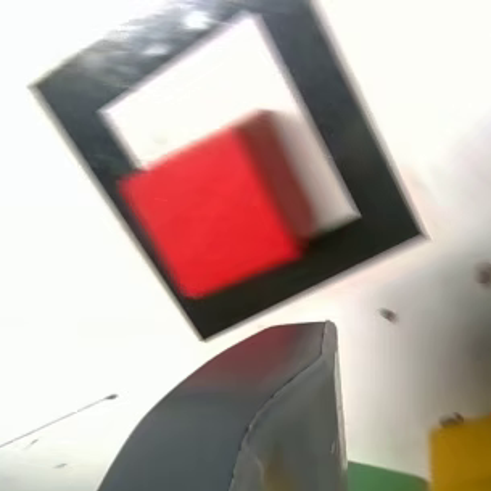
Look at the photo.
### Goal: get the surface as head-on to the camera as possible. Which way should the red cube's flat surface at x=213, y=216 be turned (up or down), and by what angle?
turn it 16° up

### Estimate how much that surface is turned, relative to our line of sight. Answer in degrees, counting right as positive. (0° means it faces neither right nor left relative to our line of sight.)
-16

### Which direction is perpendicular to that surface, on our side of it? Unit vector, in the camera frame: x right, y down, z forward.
x=-0.21, y=0.31, z=-0.93

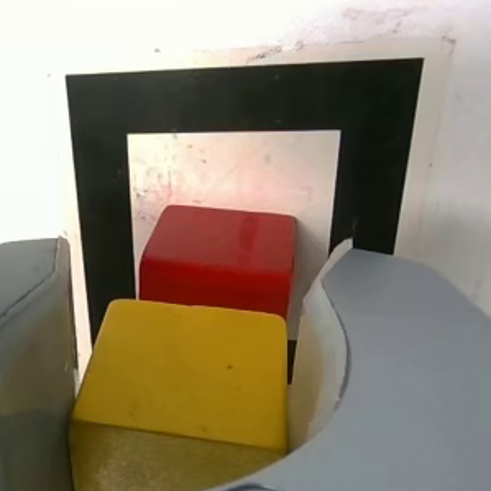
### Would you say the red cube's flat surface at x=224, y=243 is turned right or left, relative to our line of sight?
right

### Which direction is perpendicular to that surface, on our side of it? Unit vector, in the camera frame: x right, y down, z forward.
x=0.12, y=-0.90, z=-0.43

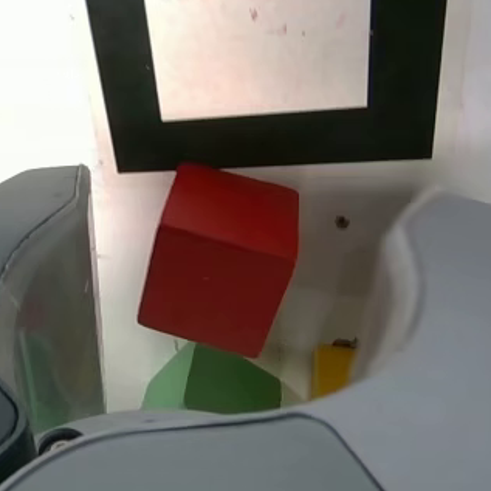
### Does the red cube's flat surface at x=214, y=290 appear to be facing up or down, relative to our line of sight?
down

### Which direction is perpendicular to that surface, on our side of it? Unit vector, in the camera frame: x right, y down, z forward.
x=-0.09, y=0.53, z=-0.84

